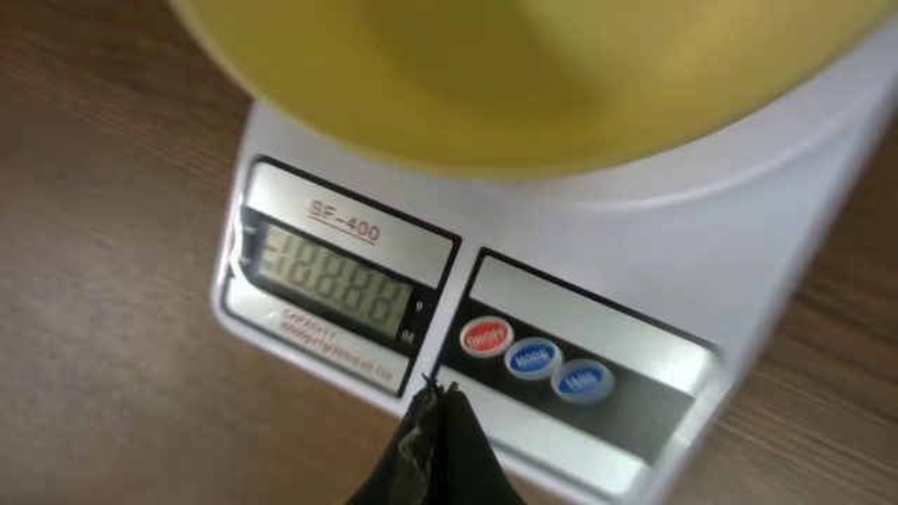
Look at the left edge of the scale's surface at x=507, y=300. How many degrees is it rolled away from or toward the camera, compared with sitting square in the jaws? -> 14° away from the camera
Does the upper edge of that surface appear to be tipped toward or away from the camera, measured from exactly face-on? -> toward the camera
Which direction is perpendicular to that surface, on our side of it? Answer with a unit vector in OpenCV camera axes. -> x=-0.24, y=0.17, z=-0.96
